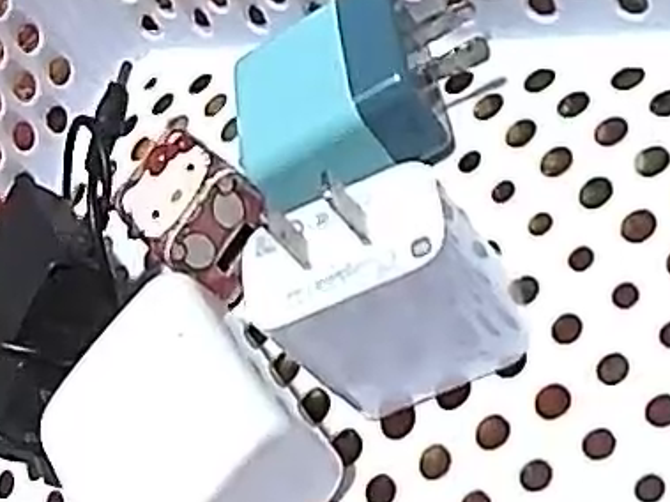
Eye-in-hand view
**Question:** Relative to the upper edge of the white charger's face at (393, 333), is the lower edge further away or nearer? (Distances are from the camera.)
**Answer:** further away

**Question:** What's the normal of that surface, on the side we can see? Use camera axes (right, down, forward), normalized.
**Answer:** (0.06, 0.73, -0.68)

